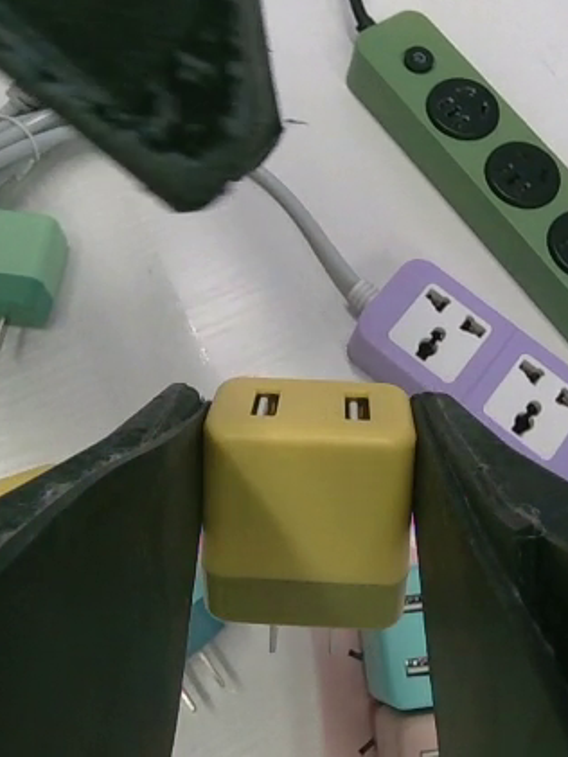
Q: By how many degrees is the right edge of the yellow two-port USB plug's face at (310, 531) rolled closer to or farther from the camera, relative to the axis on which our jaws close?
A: Closer by 2 degrees.
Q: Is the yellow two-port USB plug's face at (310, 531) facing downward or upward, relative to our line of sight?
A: Down.
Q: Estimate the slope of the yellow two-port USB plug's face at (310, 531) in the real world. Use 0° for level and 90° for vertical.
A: 37 degrees.
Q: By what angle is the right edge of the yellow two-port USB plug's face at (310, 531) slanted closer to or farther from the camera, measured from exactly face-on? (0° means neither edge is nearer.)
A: Closer by 3 degrees.
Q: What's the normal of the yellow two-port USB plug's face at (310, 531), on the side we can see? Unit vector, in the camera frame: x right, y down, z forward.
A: (-0.09, 0.32, -0.94)
